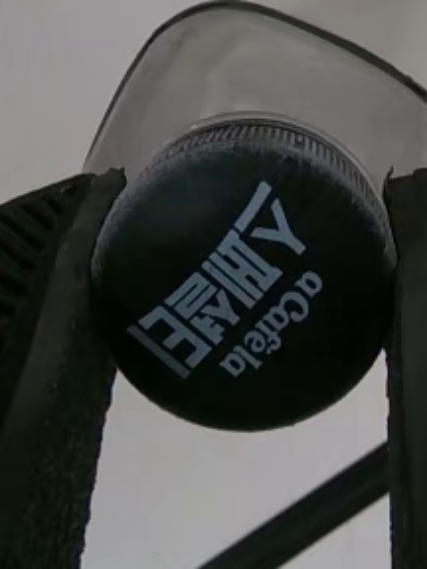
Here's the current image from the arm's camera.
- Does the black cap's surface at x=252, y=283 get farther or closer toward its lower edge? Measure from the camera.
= farther
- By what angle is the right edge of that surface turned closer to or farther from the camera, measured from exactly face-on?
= 6° closer
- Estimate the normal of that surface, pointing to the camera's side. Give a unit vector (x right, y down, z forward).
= (-0.14, 0.35, -0.93)
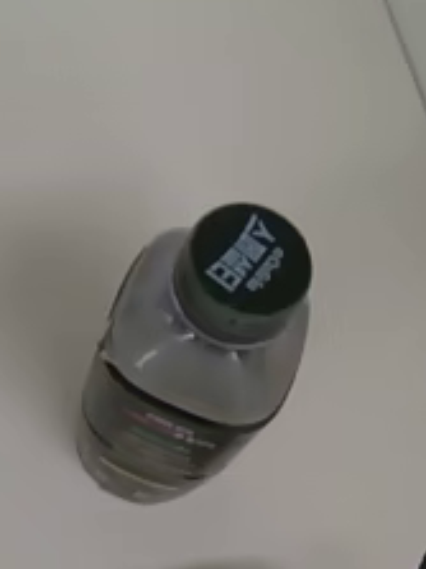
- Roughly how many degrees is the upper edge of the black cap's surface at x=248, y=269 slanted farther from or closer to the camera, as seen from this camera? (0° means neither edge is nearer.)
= 30° farther
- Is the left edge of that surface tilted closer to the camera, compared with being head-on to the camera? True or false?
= true
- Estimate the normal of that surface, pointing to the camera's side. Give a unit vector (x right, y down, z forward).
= (0.25, -0.47, -0.85)
